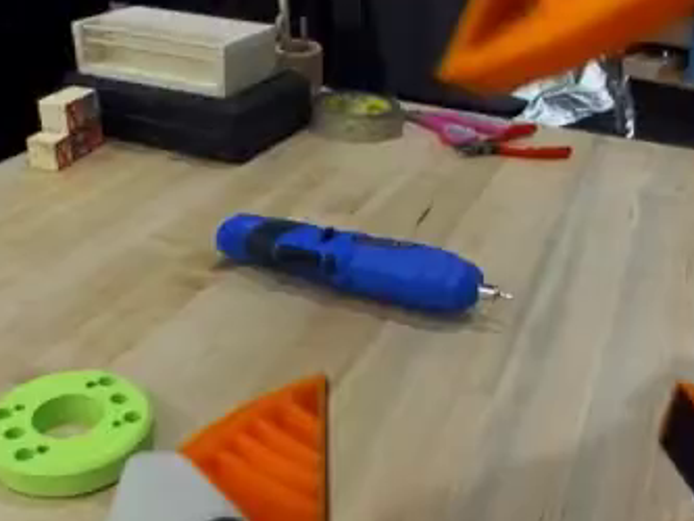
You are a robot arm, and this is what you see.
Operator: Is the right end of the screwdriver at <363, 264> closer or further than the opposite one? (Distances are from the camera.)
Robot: closer
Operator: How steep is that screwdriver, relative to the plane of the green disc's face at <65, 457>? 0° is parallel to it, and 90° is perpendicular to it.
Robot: 2 degrees
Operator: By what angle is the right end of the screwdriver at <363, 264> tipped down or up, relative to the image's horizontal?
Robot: 13 degrees down
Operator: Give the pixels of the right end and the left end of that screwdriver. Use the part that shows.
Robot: <511, 298> and <218, 230>
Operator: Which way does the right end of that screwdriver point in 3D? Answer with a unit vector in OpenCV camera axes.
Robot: [0.91, 0.21, -0.35]
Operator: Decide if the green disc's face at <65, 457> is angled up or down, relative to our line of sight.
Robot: up
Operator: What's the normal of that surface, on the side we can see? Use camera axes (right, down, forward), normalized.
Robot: [0.06, -0.88, -0.47]
